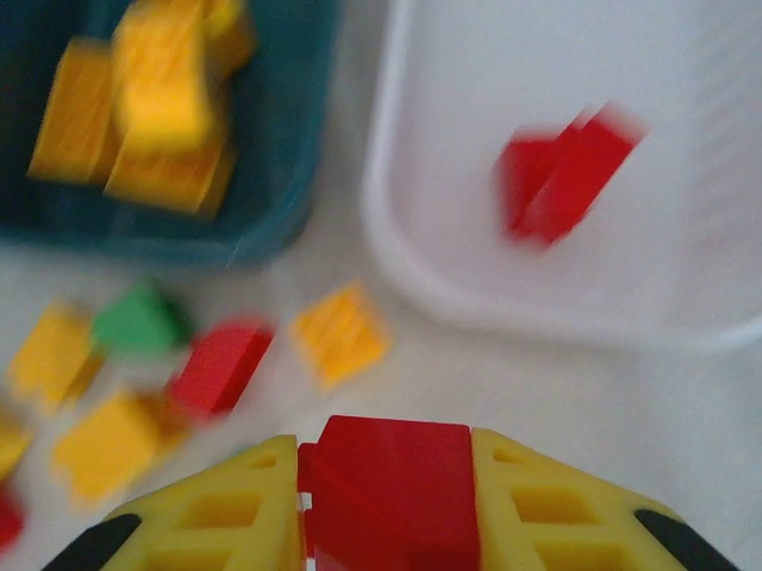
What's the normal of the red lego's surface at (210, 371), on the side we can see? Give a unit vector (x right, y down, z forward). x=-0.02, y=-0.18, z=-0.98
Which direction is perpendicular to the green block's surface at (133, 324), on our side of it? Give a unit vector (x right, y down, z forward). x=-0.03, y=-0.16, z=-0.99
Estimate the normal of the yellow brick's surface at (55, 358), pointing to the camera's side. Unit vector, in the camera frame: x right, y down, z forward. x=-0.03, y=-0.18, z=-0.98
